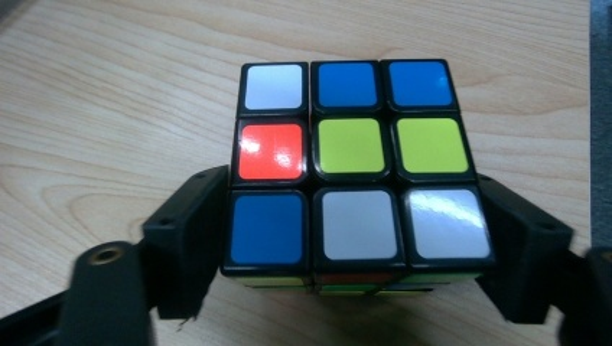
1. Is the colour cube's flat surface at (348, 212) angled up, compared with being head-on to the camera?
Yes.
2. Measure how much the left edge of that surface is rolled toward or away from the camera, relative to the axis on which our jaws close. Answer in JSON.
{"direction": "away", "degrees": 3}
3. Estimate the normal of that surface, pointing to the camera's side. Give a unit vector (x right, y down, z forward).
(-0.04, -0.38, -0.93)
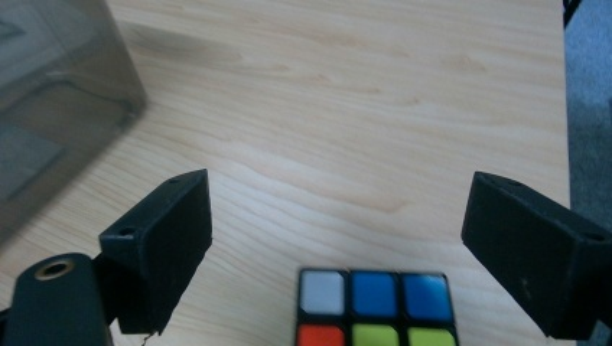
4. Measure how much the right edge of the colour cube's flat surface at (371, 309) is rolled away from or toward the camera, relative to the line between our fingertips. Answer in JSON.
{"direction": "toward", "degrees": 2}
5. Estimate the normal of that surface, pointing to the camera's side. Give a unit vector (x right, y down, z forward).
(-0.02, -0.57, -0.82)
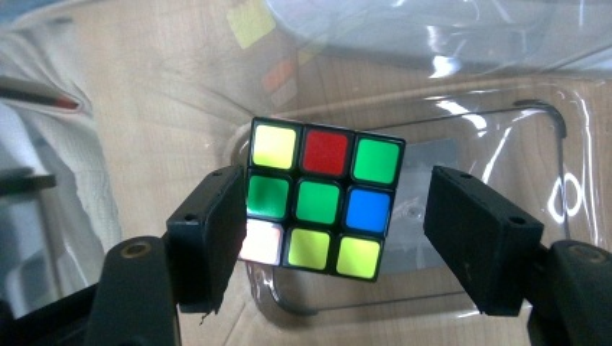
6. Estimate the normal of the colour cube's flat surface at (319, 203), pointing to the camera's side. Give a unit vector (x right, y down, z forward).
(-0.06, 0.14, -0.99)
